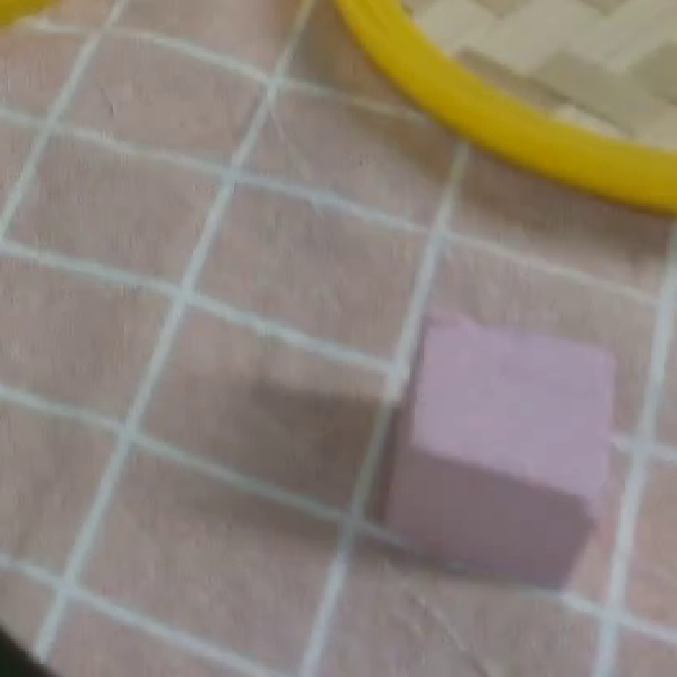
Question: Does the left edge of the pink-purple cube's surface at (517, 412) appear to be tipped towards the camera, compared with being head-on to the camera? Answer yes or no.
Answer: yes

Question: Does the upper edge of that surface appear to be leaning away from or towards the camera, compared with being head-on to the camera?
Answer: away

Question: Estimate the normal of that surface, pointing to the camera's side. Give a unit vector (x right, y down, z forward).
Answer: (0.15, -0.59, -0.80)

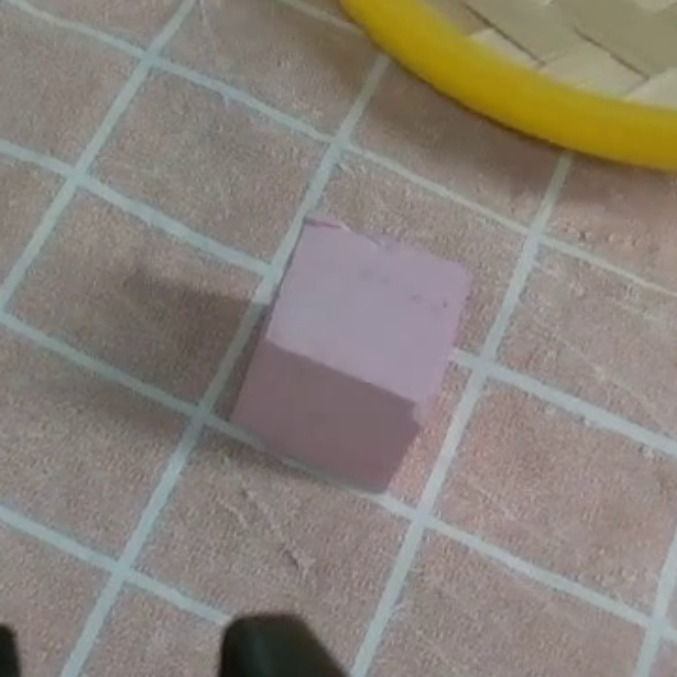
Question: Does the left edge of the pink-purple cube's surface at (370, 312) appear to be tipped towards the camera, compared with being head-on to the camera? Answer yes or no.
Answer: yes

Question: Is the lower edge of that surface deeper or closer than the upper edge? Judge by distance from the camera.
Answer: closer

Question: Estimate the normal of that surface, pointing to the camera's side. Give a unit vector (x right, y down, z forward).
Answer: (0.27, -0.54, -0.80)

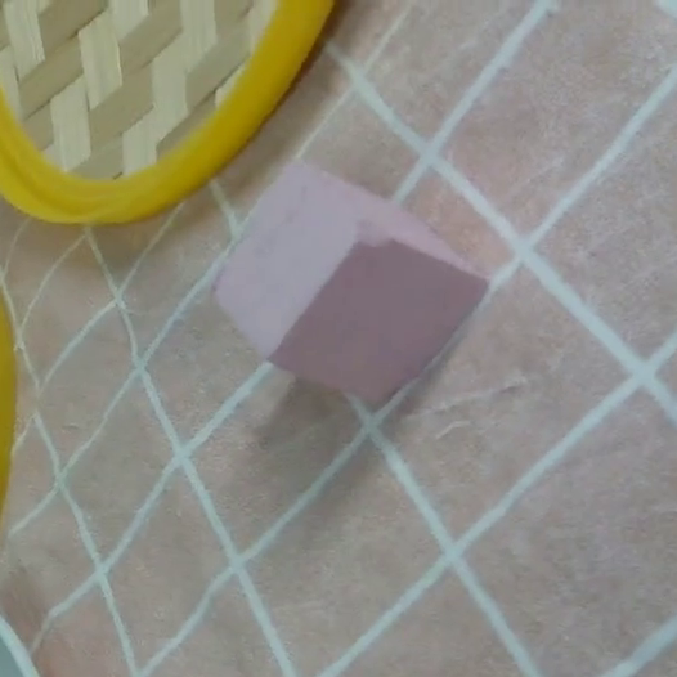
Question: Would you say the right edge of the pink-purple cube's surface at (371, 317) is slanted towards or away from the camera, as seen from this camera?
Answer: away

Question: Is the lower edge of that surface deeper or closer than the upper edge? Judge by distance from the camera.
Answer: deeper

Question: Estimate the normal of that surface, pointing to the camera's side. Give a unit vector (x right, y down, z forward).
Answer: (0.41, 0.54, -0.73)

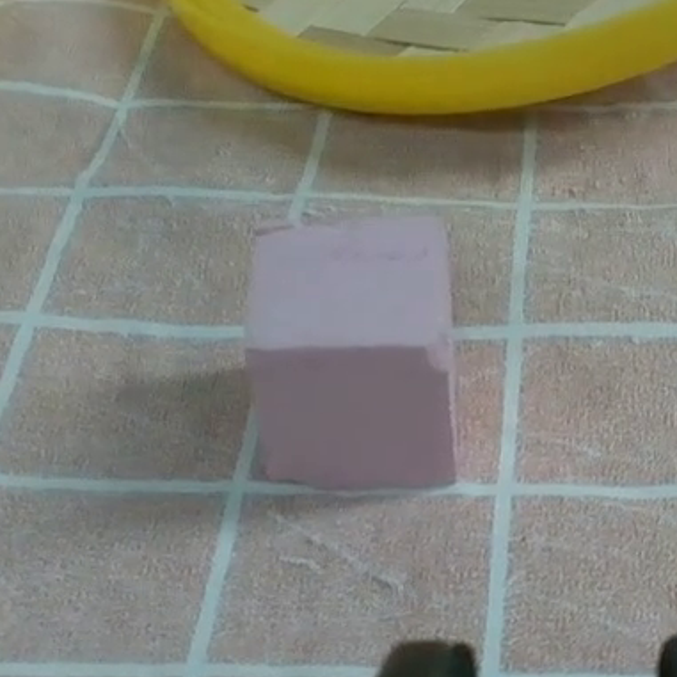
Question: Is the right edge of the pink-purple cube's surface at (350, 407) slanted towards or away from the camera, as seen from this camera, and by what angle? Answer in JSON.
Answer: {"direction": "towards", "degrees": 7}

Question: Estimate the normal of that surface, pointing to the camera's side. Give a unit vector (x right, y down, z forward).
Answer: (-0.10, 0.67, -0.73)

